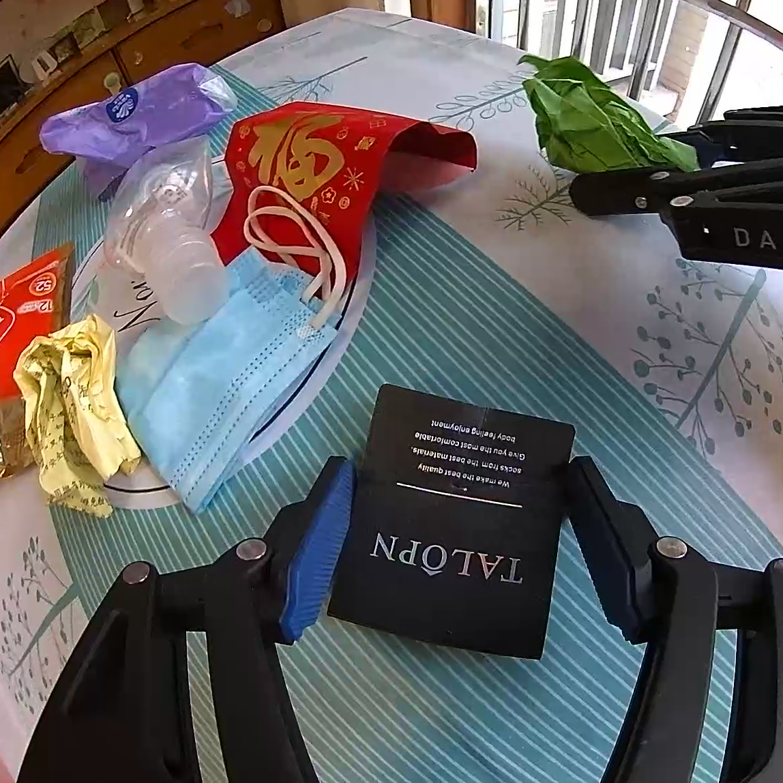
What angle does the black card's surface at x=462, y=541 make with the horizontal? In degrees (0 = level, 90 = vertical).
7°

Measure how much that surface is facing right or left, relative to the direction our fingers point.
4° right

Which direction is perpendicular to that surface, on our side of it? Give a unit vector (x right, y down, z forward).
[-0.07, -0.30, -0.95]

